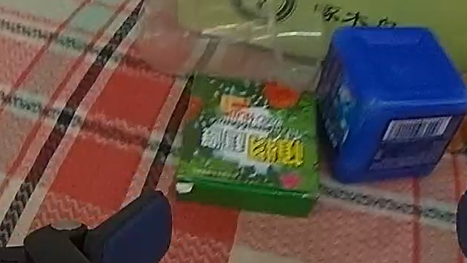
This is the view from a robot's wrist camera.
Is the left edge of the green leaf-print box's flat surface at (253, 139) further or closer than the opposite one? Closer.
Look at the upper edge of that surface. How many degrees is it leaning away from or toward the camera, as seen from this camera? 39° away.
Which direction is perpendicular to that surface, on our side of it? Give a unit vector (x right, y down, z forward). [0.13, -0.64, -0.76]
